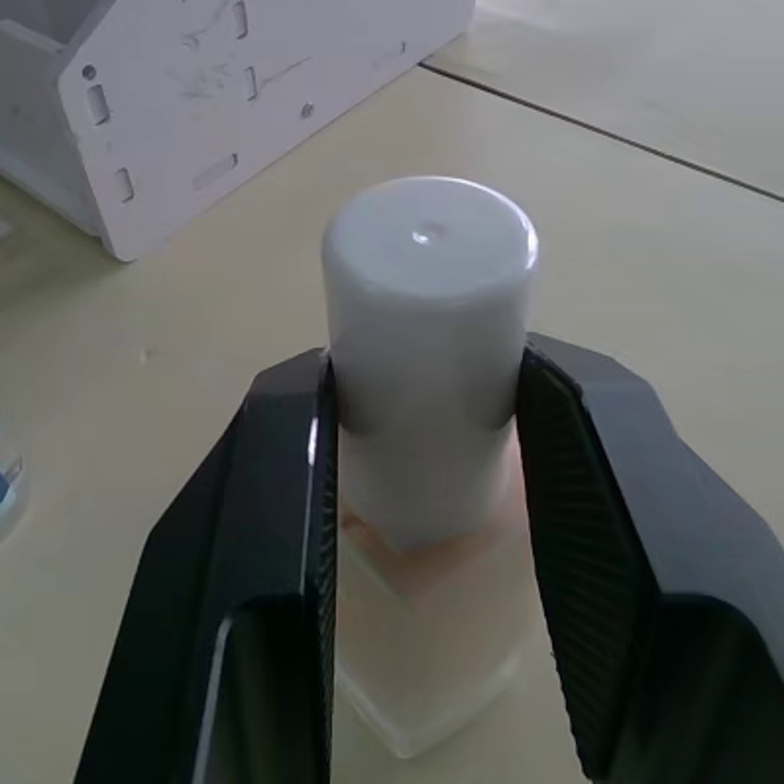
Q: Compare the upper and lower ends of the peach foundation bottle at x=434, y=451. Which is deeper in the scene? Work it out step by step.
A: Ends: upper x=432, y=177; lower x=436, y=759
Axis, lower to upper (right, down, forward): [-0.04, -0.76, -0.65]
Result: The lower end
